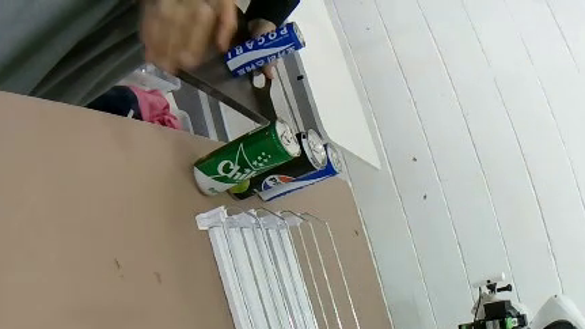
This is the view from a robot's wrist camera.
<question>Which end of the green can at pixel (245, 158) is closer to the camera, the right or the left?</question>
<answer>right</answer>
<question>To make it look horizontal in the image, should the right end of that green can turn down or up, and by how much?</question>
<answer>turn it 25 deg down</answer>
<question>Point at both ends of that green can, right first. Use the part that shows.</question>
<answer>(295, 135) and (196, 182)</answer>
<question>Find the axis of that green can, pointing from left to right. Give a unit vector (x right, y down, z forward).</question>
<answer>[0.82, -0.35, -0.45]</answer>
